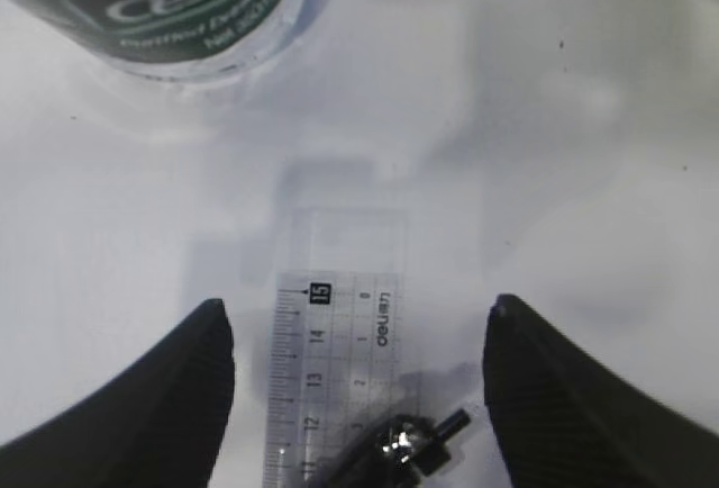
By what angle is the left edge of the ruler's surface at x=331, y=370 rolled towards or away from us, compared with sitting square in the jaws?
Away by 1°.
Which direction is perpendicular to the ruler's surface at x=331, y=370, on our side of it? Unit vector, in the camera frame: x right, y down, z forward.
(0.01, 0.02, -1.00)
